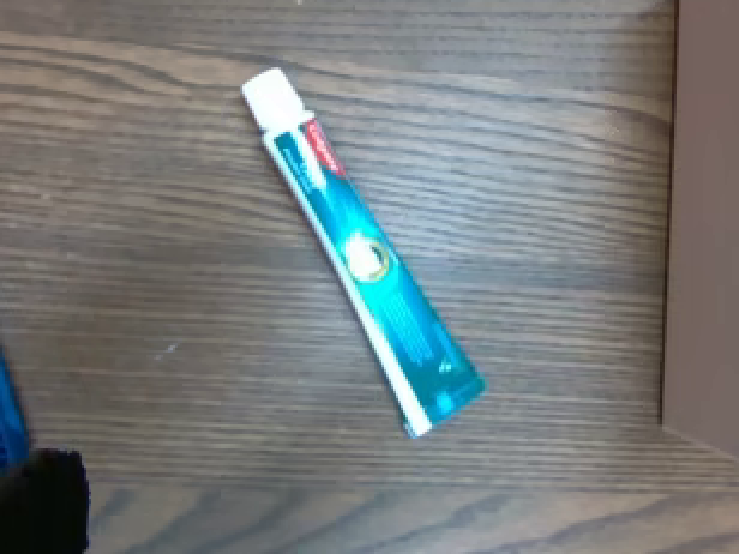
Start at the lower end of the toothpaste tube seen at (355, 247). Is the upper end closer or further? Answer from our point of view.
Closer.

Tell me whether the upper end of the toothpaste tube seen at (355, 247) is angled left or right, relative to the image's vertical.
Left.

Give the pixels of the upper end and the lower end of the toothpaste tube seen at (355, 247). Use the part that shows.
(258, 75) and (451, 416)

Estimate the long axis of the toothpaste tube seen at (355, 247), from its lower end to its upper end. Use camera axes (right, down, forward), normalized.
(-0.49, -0.86, -0.18)

